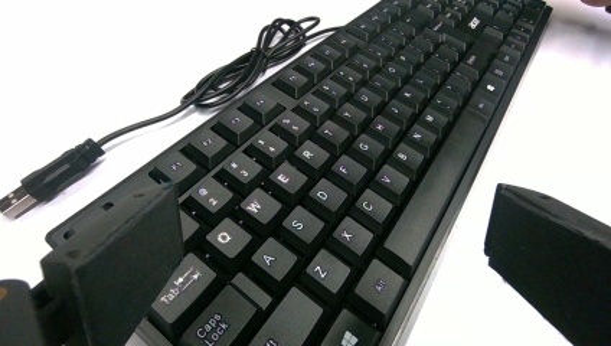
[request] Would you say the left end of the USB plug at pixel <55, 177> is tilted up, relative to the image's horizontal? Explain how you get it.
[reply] Ends: left <3, 214>; right <99, 145>
Result: No.
